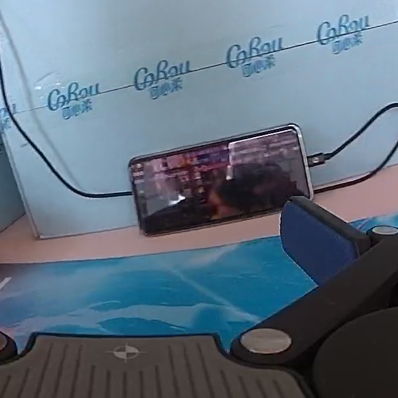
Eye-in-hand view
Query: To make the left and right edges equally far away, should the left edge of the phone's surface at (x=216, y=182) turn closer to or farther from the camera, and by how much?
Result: turn it 5° closer to the camera
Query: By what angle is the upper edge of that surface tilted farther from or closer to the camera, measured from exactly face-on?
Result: 2° closer
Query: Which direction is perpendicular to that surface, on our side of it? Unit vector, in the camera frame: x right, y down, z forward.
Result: [-0.12, 0.07, -0.99]
